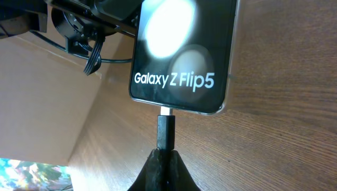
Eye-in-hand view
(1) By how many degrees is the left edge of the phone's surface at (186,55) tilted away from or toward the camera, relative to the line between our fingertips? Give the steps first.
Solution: Normal (right, down, forward): [-0.64, -0.10, -0.76]
Line between the fingertips: [1.00, 0.01, 0.00]
Result: Away by 40 degrees
